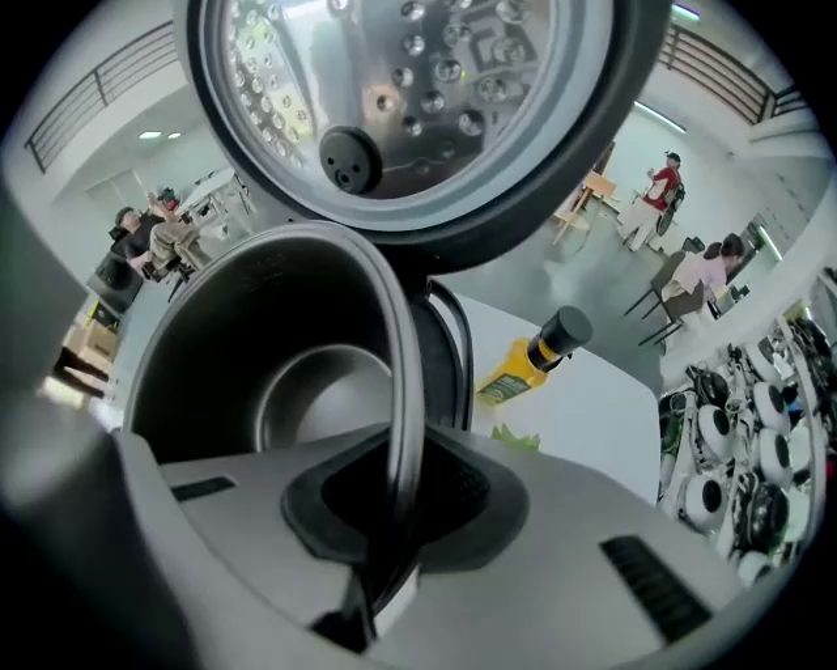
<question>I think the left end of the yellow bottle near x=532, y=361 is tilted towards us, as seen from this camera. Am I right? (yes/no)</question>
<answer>no</answer>
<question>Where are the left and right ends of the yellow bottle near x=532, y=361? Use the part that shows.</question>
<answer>x=481, y=402 and x=583, y=314</answer>
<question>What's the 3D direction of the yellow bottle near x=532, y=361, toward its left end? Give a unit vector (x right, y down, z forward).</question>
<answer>(-0.11, 0.57, 0.82)</answer>
